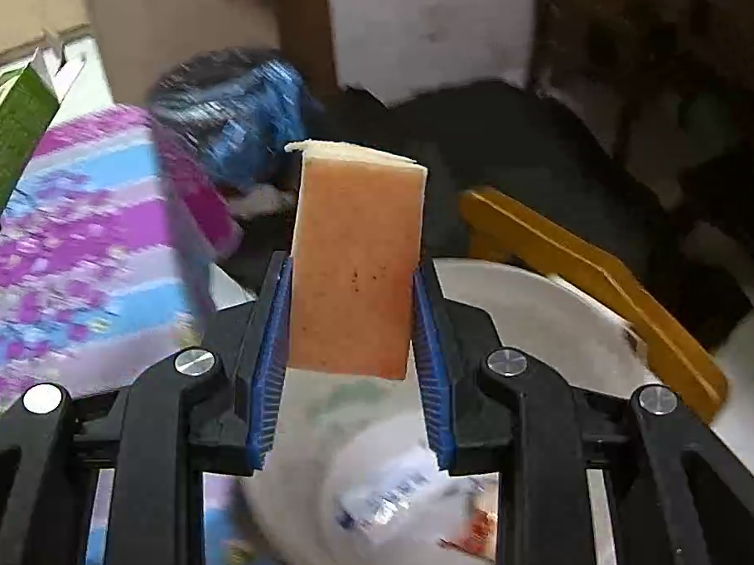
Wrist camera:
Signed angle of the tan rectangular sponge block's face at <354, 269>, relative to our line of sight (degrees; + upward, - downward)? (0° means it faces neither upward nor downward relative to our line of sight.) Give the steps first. Normal (right, down, forward): x=0.08, y=0.16, z=-0.98
Result: -8
